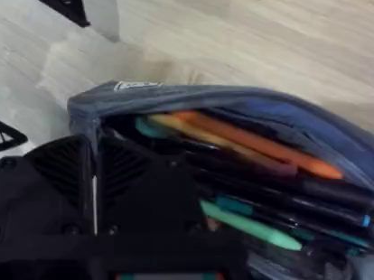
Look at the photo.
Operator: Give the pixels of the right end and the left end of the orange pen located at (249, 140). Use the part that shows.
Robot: (343, 176) and (174, 110)
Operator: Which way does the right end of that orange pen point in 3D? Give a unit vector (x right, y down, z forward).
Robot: [0.91, 0.39, -0.11]
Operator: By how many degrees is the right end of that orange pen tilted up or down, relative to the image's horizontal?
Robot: Down by 22 degrees
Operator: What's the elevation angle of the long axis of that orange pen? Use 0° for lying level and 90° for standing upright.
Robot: 0 degrees
